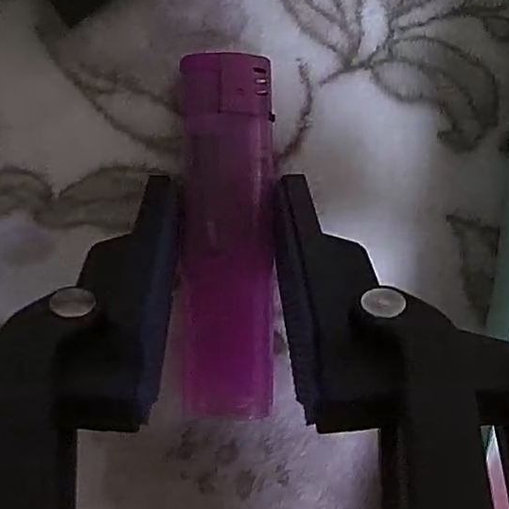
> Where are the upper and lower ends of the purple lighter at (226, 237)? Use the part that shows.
(225, 52) and (227, 420)
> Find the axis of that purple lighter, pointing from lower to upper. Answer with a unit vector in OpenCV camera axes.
x=-0.01, y=-0.99, z=-0.10
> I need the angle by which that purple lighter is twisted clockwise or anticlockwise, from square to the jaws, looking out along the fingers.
0°
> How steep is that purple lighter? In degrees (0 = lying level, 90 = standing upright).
4°
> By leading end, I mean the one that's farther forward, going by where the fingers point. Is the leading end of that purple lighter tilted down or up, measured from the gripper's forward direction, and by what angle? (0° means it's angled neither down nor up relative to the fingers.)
60° up
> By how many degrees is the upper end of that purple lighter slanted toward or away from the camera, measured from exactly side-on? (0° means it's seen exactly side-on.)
5° toward
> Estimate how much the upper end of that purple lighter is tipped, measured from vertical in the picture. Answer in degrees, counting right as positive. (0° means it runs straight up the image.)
0
